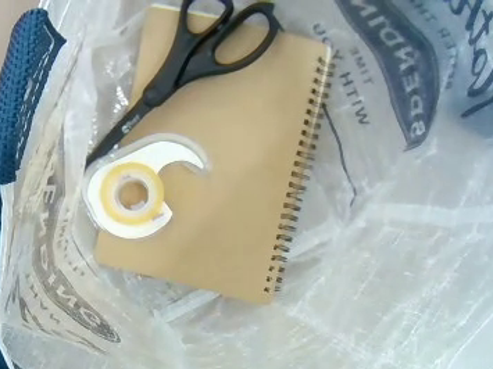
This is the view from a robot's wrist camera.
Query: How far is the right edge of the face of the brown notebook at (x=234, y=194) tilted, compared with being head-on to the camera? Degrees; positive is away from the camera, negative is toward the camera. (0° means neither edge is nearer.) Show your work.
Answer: Normal (right, down, forward): x=0.11, y=0.03, z=-0.99
Result: 5
